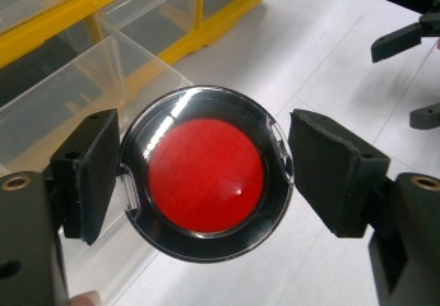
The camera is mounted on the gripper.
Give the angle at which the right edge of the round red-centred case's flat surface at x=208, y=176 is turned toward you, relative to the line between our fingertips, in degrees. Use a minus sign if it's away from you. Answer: -1
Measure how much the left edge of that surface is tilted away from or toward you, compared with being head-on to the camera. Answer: 5° toward.
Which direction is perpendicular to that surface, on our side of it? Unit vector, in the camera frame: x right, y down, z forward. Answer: [0.13, -0.16, -0.98]
